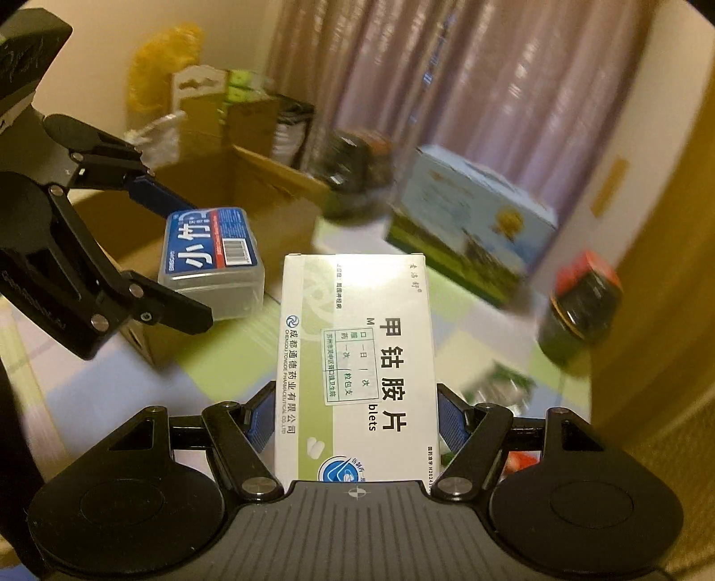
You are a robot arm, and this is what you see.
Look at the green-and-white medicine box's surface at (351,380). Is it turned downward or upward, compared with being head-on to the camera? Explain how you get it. Normal (right, down, forward): (0.01, -0.44, -0.90)
Result: Up.
